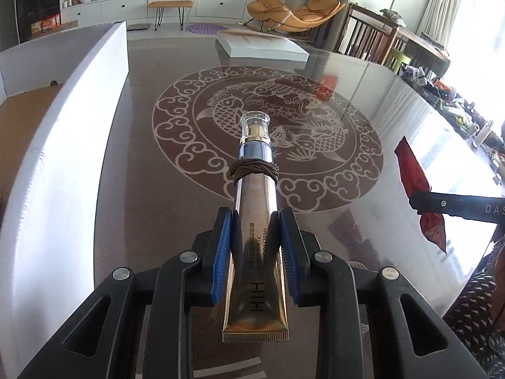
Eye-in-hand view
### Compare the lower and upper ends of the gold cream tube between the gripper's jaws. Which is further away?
Upper.

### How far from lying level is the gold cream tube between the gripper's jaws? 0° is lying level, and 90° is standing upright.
7°.

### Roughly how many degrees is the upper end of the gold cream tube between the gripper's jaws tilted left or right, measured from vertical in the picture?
1° right.

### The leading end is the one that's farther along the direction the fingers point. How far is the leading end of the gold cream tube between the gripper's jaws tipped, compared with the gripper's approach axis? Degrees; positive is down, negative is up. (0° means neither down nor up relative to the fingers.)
-37

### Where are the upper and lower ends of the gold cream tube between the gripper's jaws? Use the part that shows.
x=256, y=110 and x=254, y=342

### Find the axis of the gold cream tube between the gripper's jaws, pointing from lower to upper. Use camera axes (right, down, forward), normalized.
(0.01, -0.87, 0.49)

